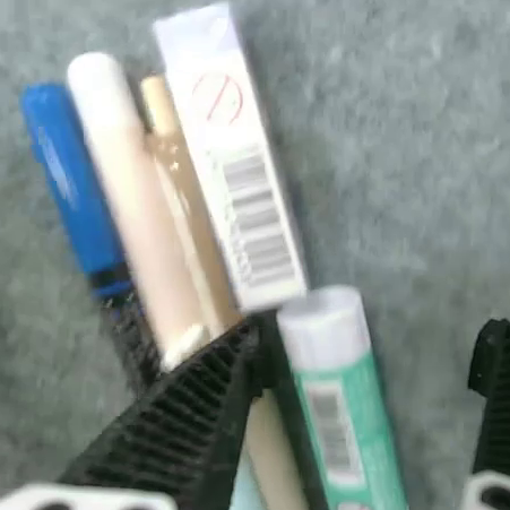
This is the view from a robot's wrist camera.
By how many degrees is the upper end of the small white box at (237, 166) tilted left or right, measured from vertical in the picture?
17° left
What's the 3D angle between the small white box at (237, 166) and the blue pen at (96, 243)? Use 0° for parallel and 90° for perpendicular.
3°
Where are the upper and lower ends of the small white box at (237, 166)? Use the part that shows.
(189, 10) and (279, 303)
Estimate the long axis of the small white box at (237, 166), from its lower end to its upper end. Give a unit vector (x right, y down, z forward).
[-0.29, -0.94, -0.17]
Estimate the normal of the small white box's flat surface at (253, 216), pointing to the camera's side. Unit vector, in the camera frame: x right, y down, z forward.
[-0.13, 0.26, -0.96]
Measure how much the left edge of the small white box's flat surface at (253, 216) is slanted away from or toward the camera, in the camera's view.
8° away from the camera
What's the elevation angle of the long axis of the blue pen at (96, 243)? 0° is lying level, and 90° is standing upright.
1°
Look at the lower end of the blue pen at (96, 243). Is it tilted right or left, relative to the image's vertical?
right
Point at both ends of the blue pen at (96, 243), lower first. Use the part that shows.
(151, 387) and (36, 85)
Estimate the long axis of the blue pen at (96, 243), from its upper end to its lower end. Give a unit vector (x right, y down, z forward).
[0.27, 0.94, 0.22]
